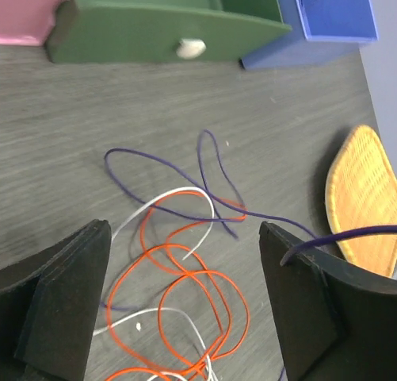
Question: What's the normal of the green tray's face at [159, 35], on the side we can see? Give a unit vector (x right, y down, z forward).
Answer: (0.27, 0.96, 0.10)

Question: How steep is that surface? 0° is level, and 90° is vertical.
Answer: 89°

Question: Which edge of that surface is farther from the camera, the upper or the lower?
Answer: the lower edge

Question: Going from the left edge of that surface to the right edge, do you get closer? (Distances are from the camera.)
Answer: no

